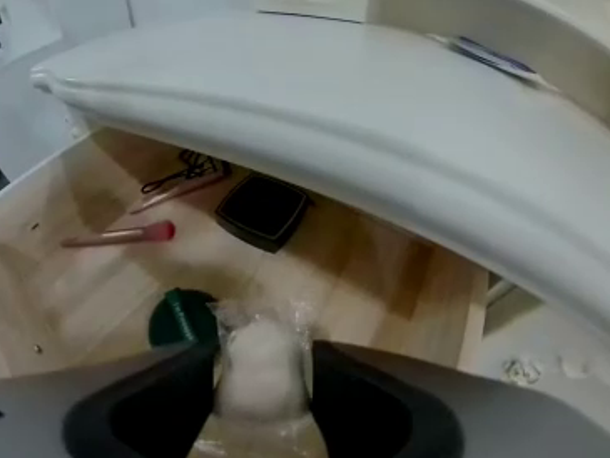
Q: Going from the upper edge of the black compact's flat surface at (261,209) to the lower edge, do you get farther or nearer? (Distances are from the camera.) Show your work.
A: Normal (right, down, forward): x=0.09, y=-0.52, z=-0.85
Result: Nearer
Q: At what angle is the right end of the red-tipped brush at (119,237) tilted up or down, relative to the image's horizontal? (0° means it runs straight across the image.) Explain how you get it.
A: Ends: right (175,229); left (61,245)
Result: 8° up
